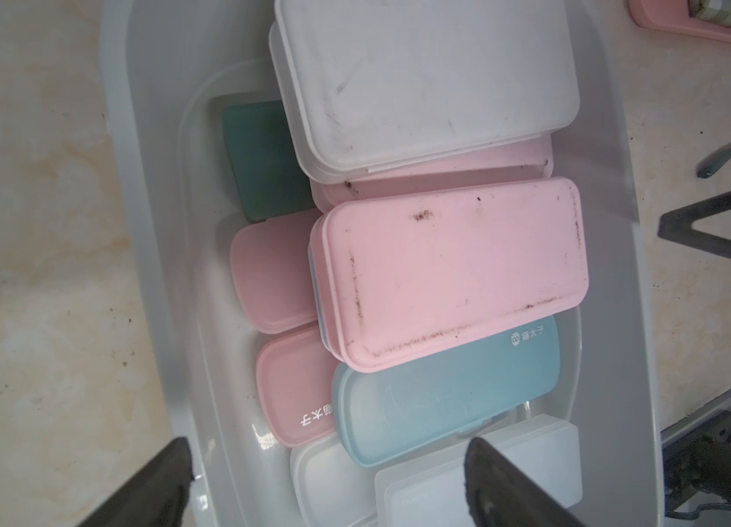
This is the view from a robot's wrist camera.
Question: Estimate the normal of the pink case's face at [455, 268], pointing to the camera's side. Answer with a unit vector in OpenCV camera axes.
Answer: [0.45, -0.02, -0.89]

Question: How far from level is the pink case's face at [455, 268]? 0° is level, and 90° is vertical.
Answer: 1°.

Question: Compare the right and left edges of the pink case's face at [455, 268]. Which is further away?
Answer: Right.

